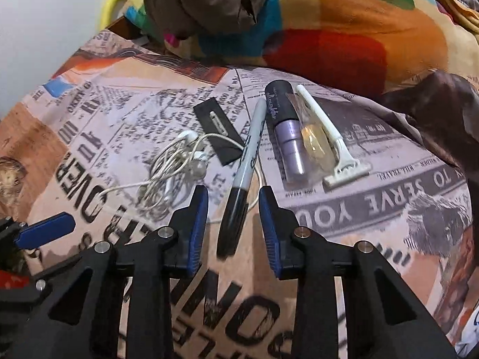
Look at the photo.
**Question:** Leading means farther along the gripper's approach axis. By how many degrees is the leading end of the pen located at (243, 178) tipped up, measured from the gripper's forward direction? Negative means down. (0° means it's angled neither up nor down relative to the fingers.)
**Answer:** 45

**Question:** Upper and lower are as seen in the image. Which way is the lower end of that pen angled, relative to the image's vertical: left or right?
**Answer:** left

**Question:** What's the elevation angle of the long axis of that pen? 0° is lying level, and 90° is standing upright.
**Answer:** 1°

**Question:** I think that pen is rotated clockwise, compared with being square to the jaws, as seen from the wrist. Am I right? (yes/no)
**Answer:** yes

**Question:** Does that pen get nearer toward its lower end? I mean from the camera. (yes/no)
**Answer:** yes

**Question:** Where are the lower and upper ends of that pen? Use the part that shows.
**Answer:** (222, 259) and (263, 97)

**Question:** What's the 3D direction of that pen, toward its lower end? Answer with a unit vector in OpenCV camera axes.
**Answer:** x=-0.24, y=0.91, z=-0.34

